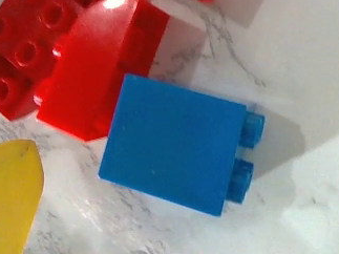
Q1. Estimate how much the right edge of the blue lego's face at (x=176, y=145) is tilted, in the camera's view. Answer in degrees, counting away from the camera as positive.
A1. -16

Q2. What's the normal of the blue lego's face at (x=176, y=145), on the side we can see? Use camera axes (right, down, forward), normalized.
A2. (-0.28, 0.06, -0.96)

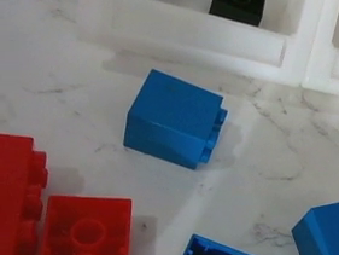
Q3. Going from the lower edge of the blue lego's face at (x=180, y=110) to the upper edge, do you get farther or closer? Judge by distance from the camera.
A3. farther

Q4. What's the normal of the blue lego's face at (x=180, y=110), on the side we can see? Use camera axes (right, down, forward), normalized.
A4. (0.13, -0.52, -0.85)

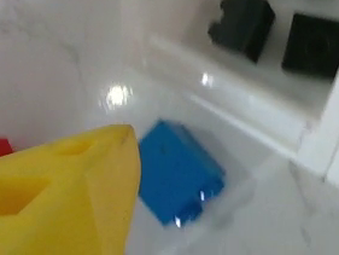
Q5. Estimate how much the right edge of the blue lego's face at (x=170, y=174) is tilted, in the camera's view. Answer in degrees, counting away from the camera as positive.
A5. -20

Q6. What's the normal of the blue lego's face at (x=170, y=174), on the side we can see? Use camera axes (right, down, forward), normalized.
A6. (-0.35, -0.06, -0.93)

